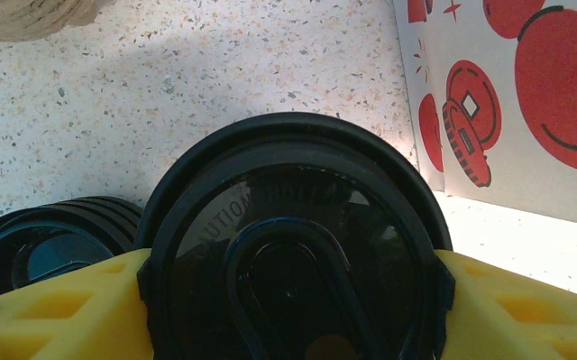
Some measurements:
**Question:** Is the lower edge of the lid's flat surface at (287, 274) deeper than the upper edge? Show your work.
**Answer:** Normal (right, down, forward): (0.01, 0.08, -1.00)
Result: Yes.

